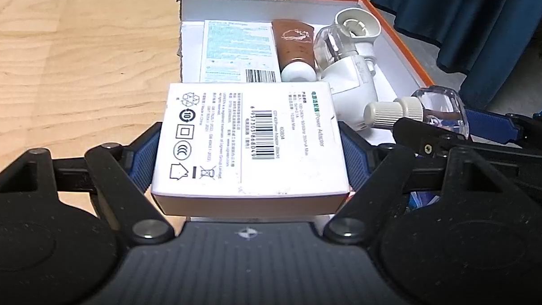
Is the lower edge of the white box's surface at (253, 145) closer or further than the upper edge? Closer
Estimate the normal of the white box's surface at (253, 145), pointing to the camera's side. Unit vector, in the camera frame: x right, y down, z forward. [0.03, -0.55, -0.83]
